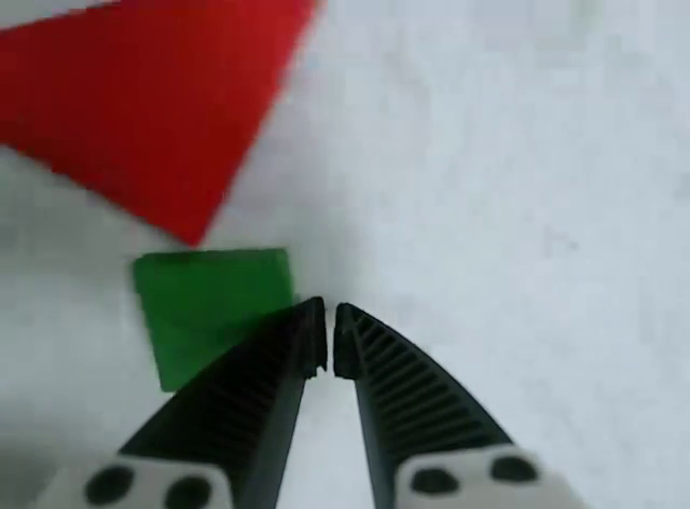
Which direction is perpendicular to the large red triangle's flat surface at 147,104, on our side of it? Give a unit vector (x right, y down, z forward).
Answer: (0.04, 0.37, -0.93)
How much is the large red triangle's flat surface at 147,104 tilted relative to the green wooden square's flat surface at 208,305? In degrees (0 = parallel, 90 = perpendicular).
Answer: 4°
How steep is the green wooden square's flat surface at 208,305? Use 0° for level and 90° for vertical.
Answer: 2°
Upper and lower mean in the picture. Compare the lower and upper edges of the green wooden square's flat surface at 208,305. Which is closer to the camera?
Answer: upper
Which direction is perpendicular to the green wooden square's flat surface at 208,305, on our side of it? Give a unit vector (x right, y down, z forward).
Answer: (0.02, 0.31, -0.95)
